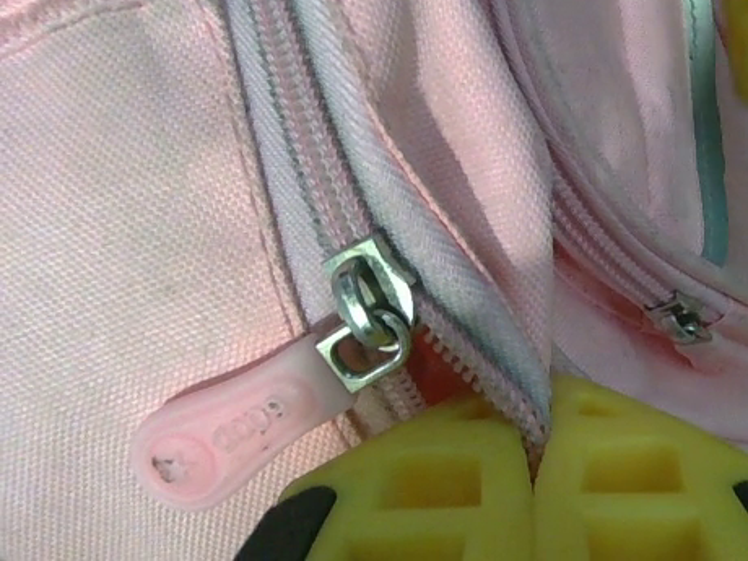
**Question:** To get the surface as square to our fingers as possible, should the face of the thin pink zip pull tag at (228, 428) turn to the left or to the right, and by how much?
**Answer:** turn it to the left by 8°

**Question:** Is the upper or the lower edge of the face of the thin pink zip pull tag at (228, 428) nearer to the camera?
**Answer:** the upper edge

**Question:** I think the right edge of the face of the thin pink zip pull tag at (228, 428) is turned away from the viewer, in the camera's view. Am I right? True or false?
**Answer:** false

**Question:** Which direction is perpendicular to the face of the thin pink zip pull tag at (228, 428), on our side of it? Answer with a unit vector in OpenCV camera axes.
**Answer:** (-0.10, 0.20, -0.97)

